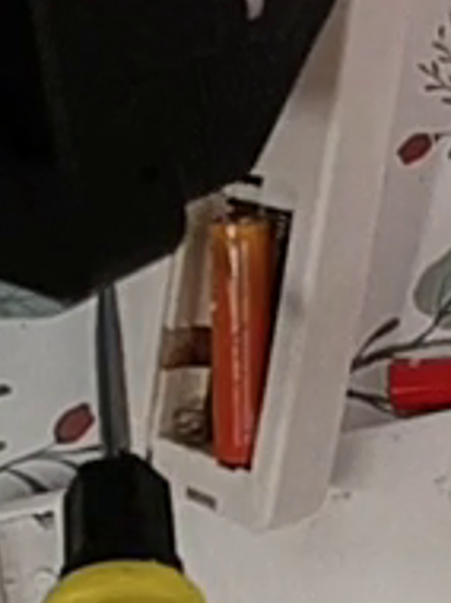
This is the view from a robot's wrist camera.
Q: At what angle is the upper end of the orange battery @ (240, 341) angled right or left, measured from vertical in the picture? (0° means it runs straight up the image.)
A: Right by 4°.
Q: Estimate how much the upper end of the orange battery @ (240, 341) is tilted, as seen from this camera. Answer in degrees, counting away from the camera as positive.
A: -15
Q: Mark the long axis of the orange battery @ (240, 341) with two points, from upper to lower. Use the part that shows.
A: (248, 214) and (232, 467)
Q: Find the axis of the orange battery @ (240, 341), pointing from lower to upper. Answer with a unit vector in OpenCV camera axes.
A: x=0.06, y=-0.97, z=-0.22
